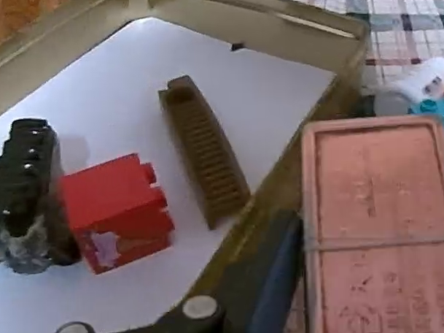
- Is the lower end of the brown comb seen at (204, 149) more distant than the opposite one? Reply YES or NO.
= NO
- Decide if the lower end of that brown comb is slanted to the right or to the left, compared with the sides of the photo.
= right
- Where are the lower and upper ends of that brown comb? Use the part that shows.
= (235, 219) and (176, 77)
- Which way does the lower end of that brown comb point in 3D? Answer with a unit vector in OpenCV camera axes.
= (0.31, 0.67, -0.67)
